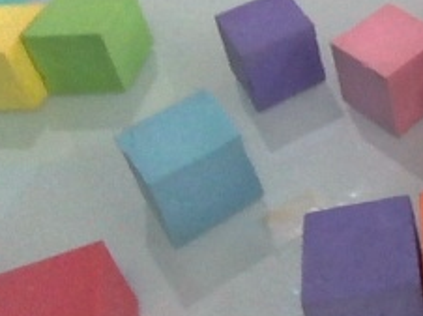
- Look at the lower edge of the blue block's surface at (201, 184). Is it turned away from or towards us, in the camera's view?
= Away from us
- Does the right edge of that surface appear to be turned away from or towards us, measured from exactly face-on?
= Away from us
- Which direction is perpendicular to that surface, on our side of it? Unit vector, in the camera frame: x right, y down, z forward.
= [0.40, 0.56, -0.73]
